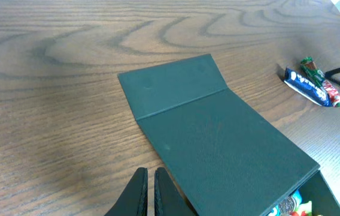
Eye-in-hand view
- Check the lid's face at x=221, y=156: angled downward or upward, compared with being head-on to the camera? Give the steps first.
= Normal (right, down, forward): [0.18, -0.71, -0.68]
Result: up
